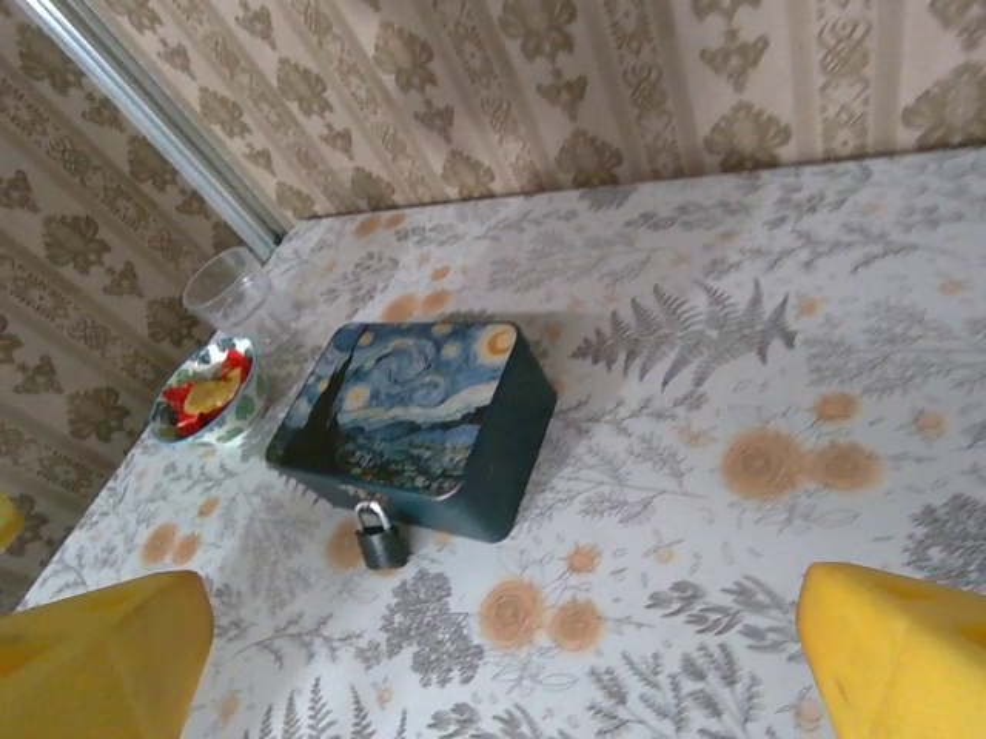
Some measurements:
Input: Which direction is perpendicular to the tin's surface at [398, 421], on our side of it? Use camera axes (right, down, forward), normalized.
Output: [-0.42, -0.57, -0.70]
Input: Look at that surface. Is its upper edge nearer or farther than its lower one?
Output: farther
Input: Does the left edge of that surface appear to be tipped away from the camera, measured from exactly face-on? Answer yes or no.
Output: yes
